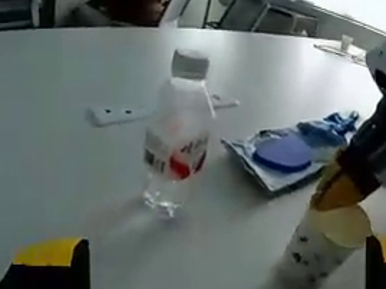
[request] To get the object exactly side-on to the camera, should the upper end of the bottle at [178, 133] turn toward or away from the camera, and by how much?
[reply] turn it away from the camera by 25°
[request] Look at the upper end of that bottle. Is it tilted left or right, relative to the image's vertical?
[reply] right
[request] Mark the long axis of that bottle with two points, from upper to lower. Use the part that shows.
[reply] [194, 50] and [163, 216]
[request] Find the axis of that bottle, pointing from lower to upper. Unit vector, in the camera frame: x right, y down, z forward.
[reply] [0.19, -0.89, -0.42]
